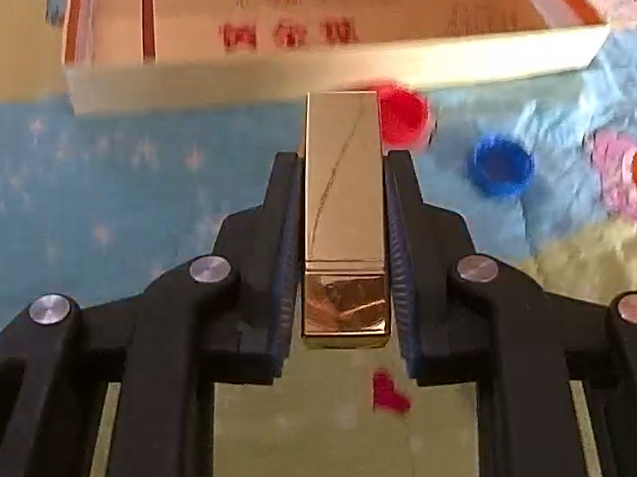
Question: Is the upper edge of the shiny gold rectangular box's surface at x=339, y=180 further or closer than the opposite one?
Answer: Further

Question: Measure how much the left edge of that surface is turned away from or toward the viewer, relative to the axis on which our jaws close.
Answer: 0 deg

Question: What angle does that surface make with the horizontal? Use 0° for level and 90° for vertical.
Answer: 13 deg

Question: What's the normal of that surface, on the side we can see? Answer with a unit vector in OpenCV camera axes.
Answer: (-0.04, -0.33, -0.94)

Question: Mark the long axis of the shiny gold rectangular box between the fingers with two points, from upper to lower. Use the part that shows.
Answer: x=341, y=91 and x=345, y=349

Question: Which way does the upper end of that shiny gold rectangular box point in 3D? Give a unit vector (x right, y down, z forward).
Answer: (0.01, -0.96, 0.27)

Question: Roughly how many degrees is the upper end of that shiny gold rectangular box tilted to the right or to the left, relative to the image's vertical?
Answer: To the left by 1 deg

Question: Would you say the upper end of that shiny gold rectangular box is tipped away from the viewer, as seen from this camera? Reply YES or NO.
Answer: YES

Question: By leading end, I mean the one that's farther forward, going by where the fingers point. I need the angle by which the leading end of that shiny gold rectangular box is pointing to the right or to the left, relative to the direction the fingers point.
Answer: To the left by 1 deg

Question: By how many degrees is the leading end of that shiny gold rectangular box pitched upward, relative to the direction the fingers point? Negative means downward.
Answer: 36

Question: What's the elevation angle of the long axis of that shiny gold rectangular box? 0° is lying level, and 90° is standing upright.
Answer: 9 deg

